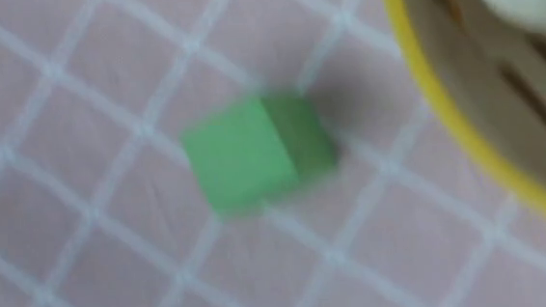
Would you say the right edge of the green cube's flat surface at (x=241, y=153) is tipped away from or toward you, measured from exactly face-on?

toward

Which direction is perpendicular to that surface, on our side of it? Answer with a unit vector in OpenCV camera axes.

x=-0.47, y=0.09, z=-0.88

